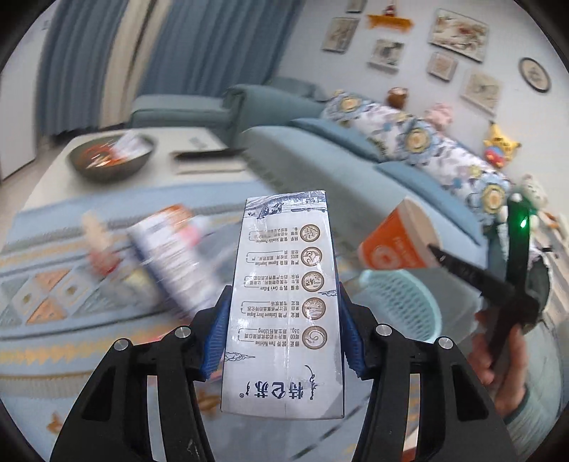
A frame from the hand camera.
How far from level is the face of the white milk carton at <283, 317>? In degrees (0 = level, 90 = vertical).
29°

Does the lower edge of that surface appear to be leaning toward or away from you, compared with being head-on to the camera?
toward

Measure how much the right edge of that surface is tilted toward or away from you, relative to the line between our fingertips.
8° toward

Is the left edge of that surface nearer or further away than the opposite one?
further away

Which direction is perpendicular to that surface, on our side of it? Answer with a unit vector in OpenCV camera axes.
[-0.13, -0.63, -0.77]

